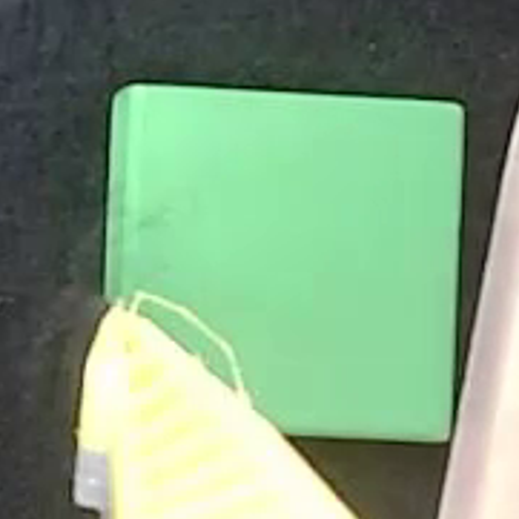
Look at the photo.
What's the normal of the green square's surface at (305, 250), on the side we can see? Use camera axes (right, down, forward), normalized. (0.29, 0.02, -0.96)
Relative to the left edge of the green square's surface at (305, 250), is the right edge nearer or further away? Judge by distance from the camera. Further away
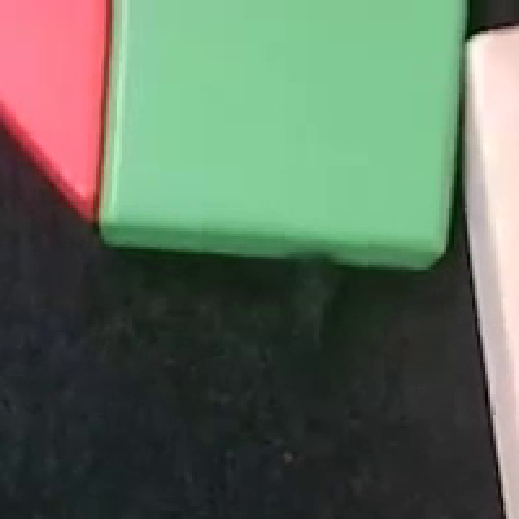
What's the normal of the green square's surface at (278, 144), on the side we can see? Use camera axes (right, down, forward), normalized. (0.09, -0.18, -0.98)
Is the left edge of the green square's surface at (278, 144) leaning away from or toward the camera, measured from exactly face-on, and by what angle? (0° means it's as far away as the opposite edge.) Toward by 6 deg
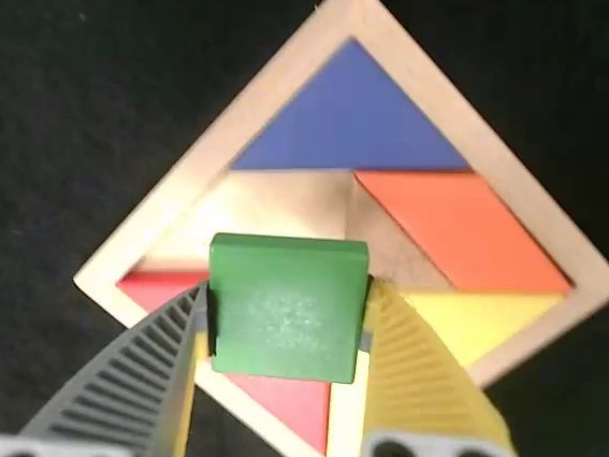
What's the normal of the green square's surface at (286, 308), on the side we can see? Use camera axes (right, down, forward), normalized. (-0.01, 0.36, -0.93)
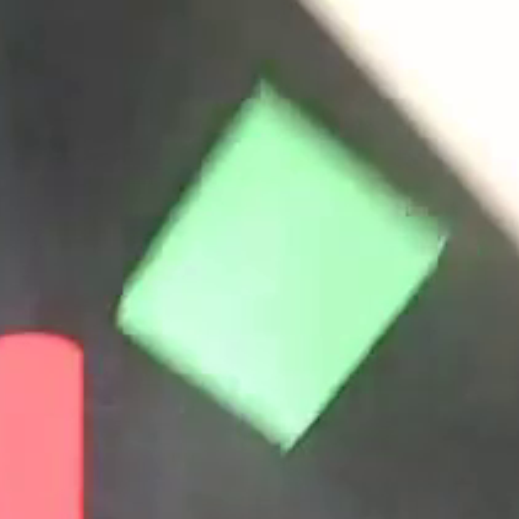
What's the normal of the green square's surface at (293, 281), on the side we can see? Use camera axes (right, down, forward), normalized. (0.16, 0.21, -0.96)
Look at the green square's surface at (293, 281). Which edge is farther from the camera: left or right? Right
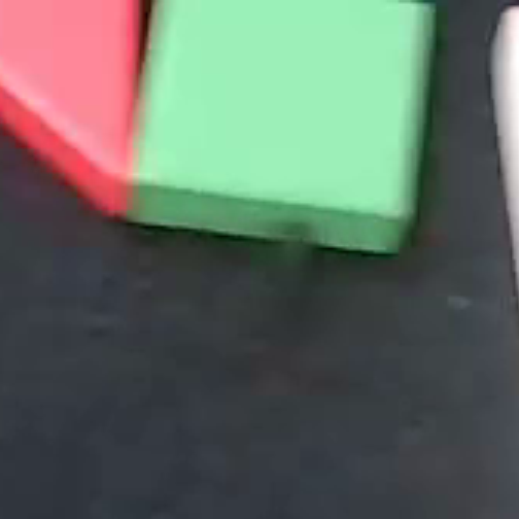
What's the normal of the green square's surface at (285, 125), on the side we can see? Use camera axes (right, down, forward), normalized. (0.11, -0.56, -0.82)
